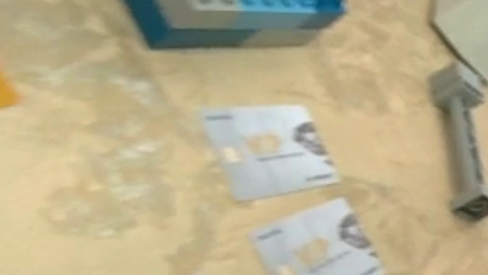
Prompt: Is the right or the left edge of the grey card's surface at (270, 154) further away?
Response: Right.

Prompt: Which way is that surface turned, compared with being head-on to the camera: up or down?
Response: Up.

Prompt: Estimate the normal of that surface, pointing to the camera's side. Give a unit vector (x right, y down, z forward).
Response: [0.62, -0.47, -0.63]

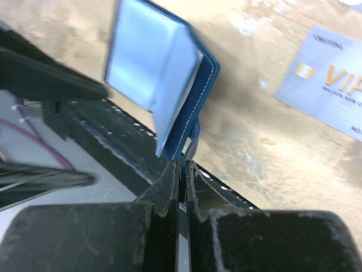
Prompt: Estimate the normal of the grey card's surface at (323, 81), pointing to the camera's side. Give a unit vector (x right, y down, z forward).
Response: [-0.55, 0.37, -0.75]

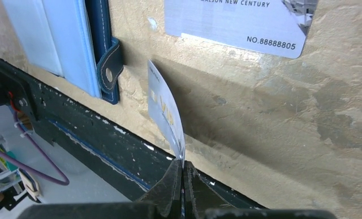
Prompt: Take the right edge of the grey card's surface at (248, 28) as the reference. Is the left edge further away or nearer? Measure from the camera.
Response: Further away.

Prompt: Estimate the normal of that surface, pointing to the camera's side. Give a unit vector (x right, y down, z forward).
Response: [-0.60, 0.38, -0.70]

